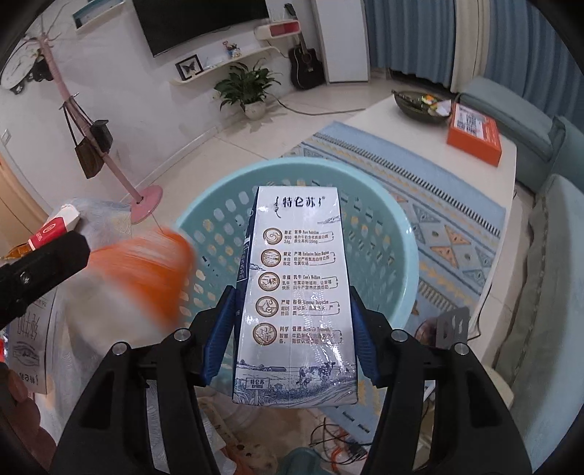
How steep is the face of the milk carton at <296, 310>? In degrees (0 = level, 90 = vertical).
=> 9°
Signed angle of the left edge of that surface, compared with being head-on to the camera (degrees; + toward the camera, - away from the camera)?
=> 0
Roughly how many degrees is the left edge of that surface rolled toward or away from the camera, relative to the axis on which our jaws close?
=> away by 2°
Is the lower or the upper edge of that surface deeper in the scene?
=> upper
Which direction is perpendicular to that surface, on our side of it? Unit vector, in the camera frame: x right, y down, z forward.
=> [-0.03, -0.53, -0.85]
